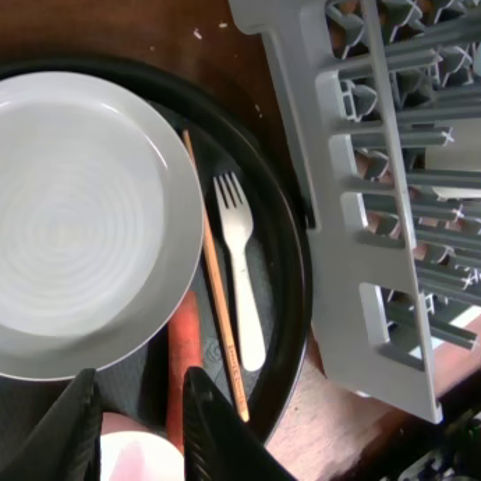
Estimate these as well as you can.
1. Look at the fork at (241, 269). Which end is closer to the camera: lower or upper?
Upper.
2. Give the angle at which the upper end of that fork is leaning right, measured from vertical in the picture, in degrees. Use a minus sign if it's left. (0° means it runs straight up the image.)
-7
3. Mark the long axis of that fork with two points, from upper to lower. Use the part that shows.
(228, 173) and (253, 370)
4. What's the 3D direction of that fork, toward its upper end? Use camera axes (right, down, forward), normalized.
x=-0.11, y=-0.94, z=-0.33
